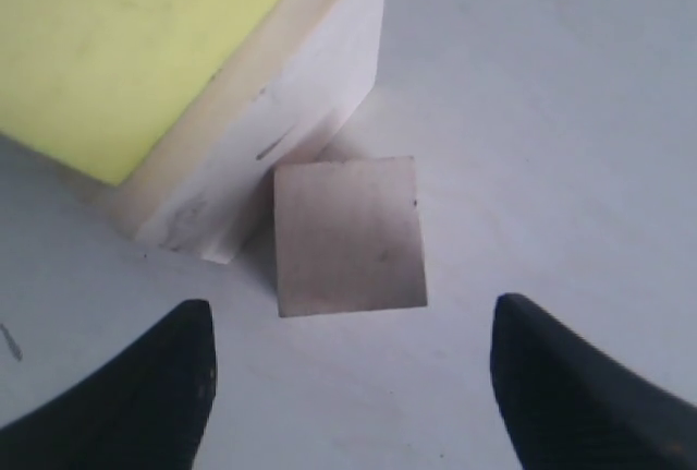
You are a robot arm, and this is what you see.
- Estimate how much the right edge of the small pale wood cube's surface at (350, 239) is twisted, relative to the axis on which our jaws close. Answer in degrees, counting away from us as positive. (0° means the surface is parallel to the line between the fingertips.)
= -2
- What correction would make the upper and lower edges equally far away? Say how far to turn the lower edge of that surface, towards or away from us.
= turn it 6 degrees away from us
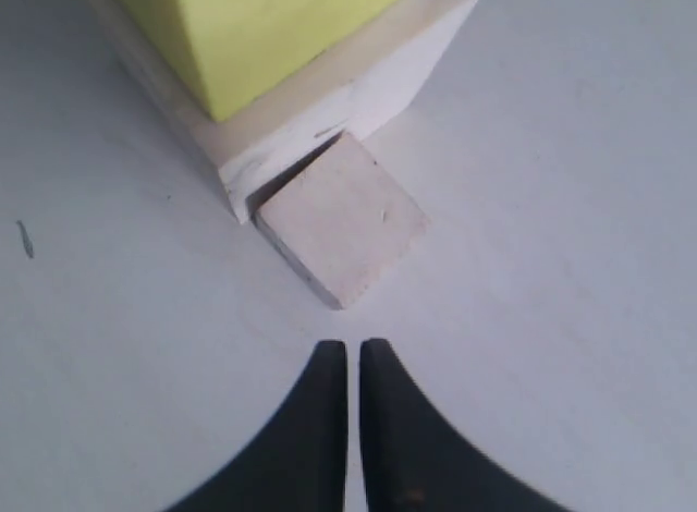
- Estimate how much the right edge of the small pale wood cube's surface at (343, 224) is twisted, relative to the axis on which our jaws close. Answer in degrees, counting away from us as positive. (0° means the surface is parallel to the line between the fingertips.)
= 5
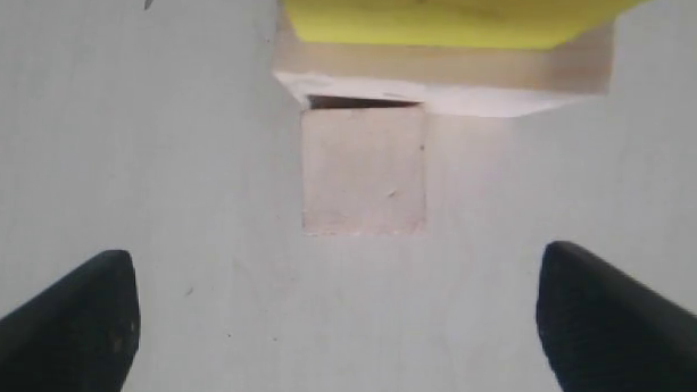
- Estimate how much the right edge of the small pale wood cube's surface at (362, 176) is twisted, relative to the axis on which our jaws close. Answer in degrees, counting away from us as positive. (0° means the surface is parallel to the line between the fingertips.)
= -3
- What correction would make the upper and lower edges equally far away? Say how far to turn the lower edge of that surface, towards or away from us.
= turn it 3 degrees towards us
